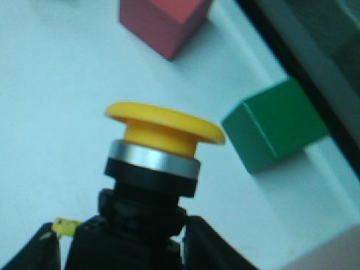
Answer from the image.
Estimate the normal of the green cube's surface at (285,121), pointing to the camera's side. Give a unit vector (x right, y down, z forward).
[0.18, -0.28, -0.94]
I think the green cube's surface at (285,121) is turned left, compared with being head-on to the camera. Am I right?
no
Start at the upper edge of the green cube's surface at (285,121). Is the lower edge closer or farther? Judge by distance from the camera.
closer
